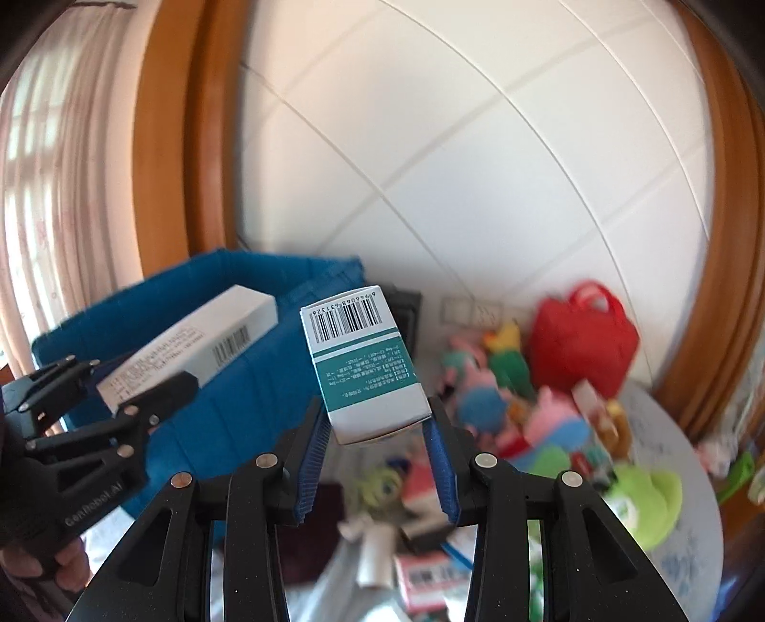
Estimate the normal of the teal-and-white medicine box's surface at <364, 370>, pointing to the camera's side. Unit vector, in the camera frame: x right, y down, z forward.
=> (-0.01, -0.48, -0.88)
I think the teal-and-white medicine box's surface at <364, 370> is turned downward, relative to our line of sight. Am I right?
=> No
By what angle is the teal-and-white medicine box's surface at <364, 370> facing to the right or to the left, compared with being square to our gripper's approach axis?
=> Left by 2°
